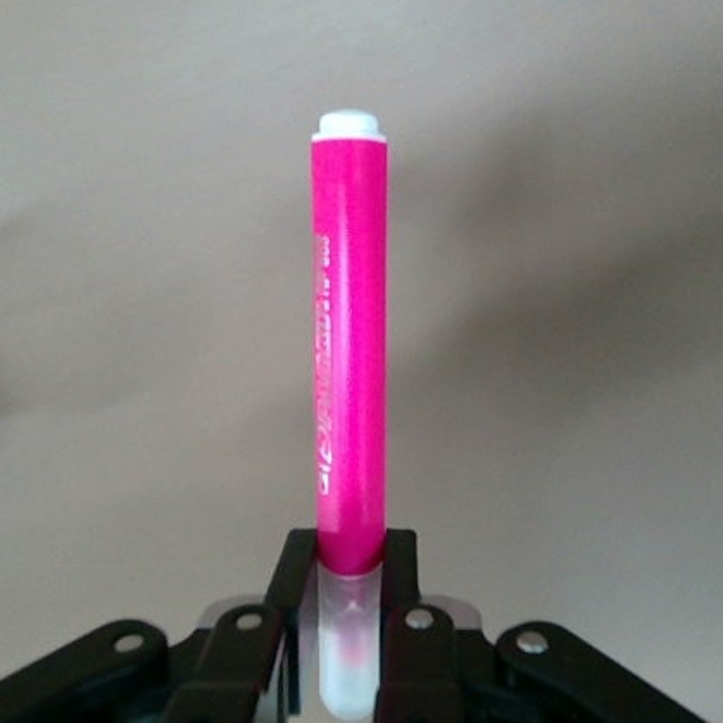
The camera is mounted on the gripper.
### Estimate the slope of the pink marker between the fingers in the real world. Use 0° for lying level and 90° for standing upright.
8°

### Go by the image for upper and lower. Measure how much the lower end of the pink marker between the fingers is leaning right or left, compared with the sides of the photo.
0°

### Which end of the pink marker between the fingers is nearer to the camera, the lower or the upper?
upper

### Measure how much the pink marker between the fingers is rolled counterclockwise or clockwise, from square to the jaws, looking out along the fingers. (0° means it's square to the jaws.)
clockwise by 2°

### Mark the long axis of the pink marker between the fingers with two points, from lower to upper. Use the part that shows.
<351, 574> and <349, 111>

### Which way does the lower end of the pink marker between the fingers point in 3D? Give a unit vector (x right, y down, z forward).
x=0.00, y=0.96, z=0.28

